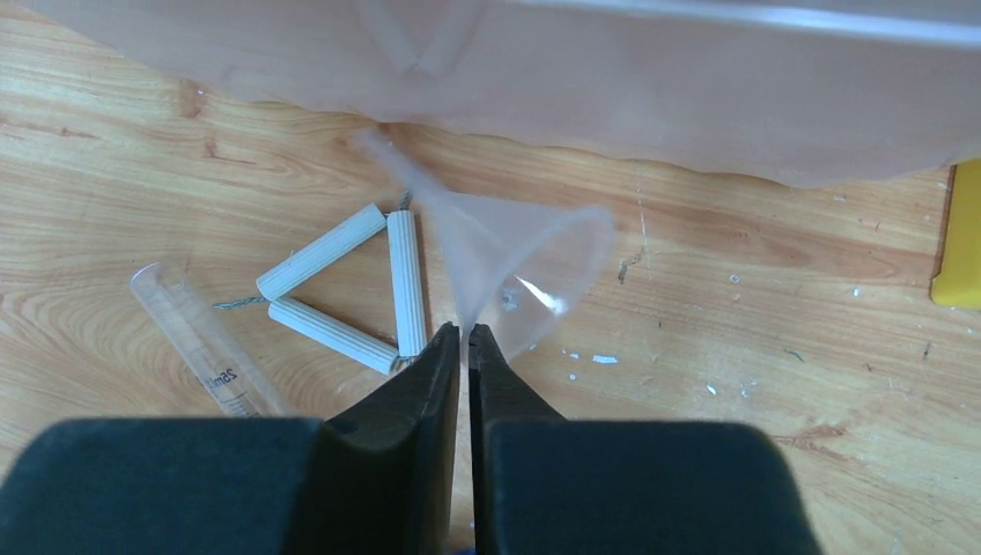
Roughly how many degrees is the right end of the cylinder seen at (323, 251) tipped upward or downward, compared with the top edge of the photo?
up by 34 degrees
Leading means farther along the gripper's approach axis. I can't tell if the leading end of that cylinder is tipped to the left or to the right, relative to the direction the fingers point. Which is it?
right
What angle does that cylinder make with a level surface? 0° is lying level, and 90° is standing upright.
5 degrees
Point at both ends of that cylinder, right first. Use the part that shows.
(381, 213) and (261, 293)
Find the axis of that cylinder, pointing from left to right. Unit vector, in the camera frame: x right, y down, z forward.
x=0.83, y=-0.55, z=0.00
